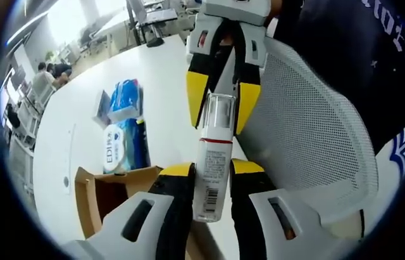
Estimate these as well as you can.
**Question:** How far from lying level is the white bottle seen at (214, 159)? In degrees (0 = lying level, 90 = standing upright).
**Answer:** 21°

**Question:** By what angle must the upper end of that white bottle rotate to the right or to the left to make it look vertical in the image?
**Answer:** Turn it left by 7°

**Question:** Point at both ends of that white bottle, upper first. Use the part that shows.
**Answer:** (220, 94) and (205, 222)

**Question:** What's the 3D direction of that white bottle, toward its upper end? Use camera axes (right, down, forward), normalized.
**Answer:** (0.12, -0.99, 0.10)

